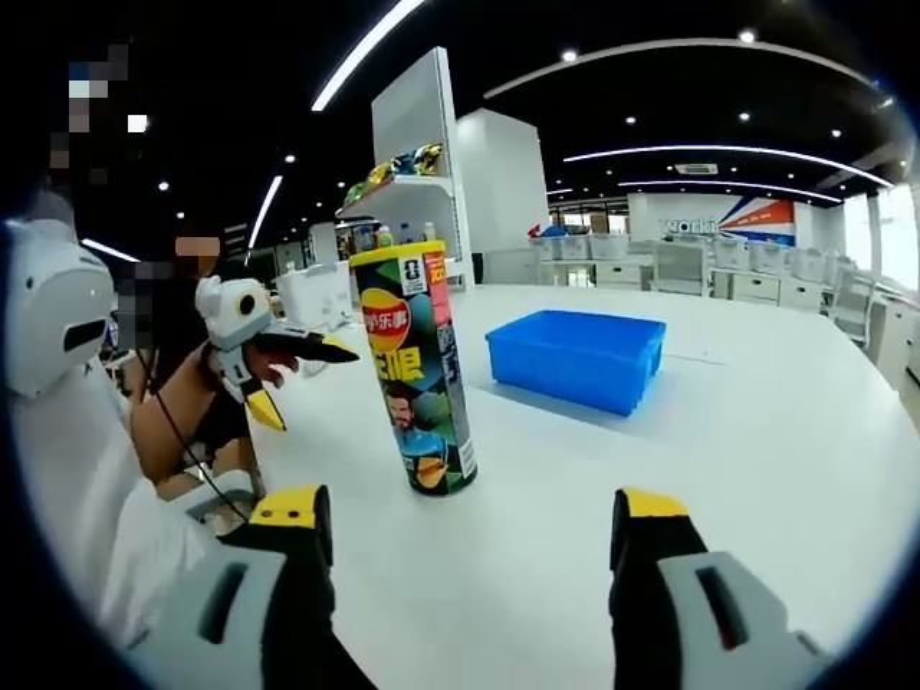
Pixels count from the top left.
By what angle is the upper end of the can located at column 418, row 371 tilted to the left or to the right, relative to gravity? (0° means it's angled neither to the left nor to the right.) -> 0 degrees
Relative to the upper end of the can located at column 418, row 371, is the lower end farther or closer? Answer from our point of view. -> farther
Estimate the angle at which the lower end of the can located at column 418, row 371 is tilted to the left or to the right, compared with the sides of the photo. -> to the right by 12 degrees
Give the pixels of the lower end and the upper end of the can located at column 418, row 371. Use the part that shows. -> column 447, row 494 and column 396, row 245
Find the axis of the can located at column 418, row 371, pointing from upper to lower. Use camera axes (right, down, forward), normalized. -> [0.13, 0.94, 0.32]
